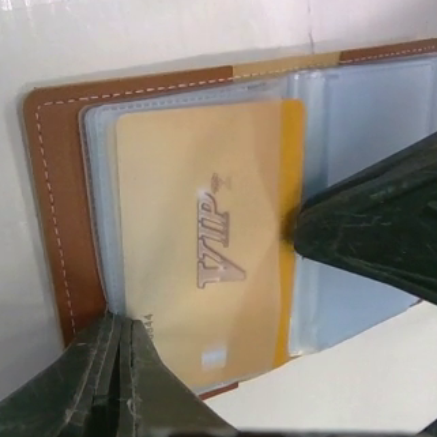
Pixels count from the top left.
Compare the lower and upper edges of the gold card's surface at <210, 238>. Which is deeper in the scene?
Lower.
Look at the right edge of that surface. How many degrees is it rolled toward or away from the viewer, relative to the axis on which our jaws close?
Away by 27°.
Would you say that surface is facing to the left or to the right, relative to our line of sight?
Right.
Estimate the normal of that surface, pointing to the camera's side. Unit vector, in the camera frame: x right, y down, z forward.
x=0.55, y=0.26, z=-0.79
